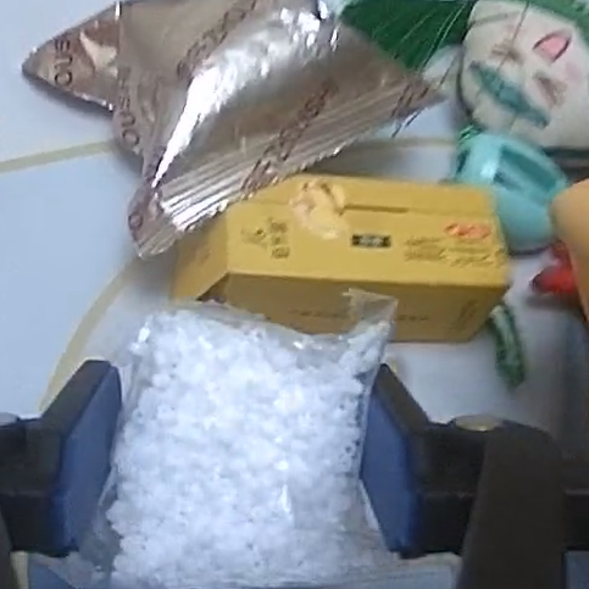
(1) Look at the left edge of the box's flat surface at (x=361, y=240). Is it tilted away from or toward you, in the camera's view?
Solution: Toward me.
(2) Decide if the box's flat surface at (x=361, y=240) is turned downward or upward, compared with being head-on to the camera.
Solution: Upward.
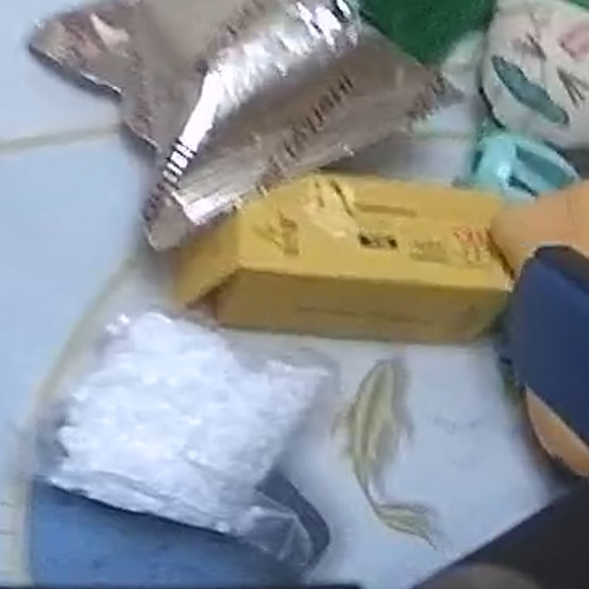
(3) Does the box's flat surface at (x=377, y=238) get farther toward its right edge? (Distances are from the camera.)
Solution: Yes.
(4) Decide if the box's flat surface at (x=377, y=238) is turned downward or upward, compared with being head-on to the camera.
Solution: Upward.
